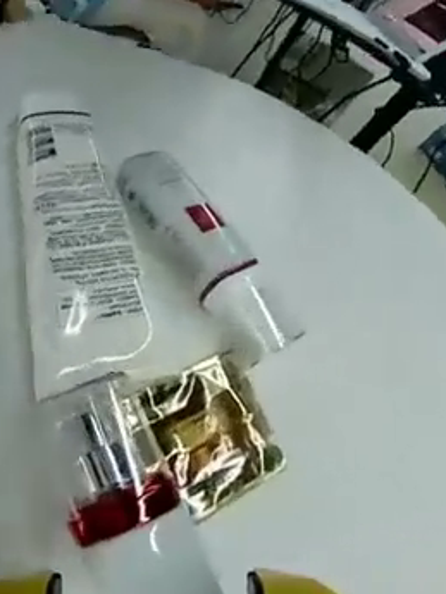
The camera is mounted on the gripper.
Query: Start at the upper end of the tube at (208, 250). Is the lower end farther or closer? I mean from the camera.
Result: Closer
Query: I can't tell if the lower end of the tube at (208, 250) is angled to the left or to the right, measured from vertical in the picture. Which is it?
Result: Right
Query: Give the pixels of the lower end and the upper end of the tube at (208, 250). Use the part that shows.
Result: (276, 353) and (131, 155)
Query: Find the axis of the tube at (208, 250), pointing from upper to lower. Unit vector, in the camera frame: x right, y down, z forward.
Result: [0.54, 0.83, -0.15]
